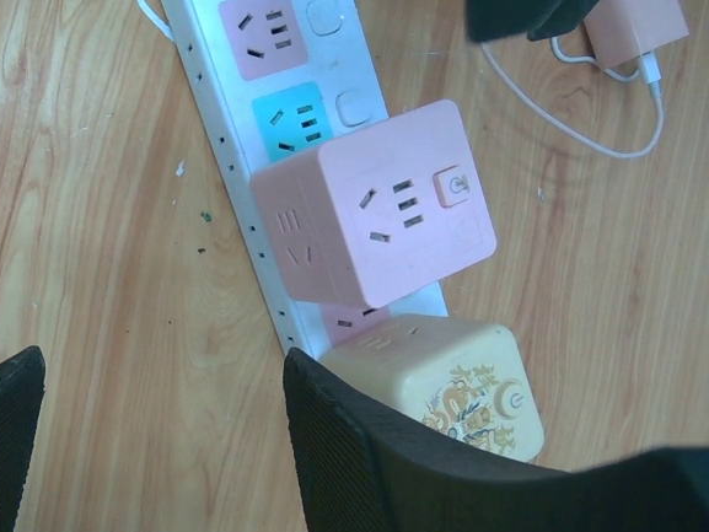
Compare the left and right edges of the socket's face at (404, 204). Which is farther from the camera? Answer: Right
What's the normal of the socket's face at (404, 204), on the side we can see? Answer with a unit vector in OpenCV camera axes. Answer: (0.53, -0.01, -0.84)
